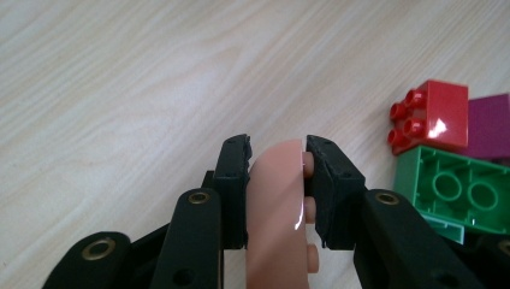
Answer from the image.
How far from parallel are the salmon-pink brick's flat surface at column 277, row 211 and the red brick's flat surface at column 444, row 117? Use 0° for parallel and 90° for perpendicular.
16°.
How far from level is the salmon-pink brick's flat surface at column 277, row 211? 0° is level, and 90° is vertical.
15°.
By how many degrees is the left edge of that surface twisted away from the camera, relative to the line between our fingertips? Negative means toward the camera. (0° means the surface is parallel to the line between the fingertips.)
9
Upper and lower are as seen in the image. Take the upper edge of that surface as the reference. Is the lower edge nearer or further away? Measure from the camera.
Nearer.
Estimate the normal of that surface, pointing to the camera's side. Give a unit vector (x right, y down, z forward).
(-0.15, -0.47, -0.87)
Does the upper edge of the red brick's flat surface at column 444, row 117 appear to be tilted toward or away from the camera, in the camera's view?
Away from the camera.
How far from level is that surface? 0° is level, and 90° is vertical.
1°.
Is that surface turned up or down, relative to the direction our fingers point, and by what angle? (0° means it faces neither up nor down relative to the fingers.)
32° up.
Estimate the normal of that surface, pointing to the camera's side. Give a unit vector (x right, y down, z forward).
(-0.02, -0.25, -0.97)
